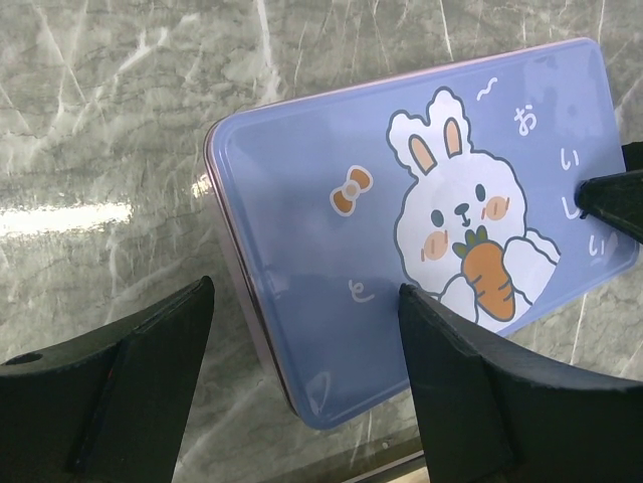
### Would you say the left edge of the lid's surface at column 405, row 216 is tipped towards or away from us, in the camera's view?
Towards us.

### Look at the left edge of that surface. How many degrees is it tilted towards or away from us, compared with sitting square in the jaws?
22° towards us.

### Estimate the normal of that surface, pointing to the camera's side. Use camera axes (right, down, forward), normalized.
x=0.37, y=0.02, z=-0.93

